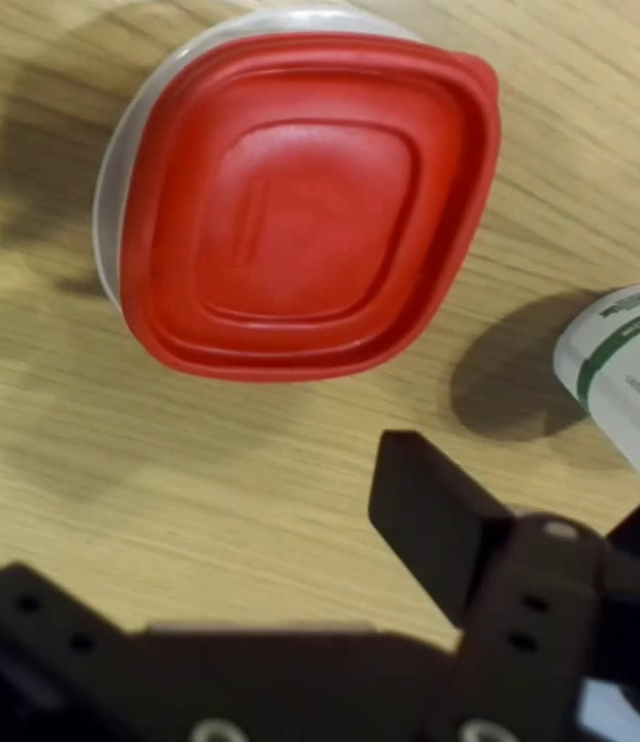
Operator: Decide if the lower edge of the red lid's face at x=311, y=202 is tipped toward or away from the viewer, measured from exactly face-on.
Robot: away
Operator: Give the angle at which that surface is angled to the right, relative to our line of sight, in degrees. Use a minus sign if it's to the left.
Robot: 25
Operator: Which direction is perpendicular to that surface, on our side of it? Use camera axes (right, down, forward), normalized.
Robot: [0.38, 0.55, -0.74]
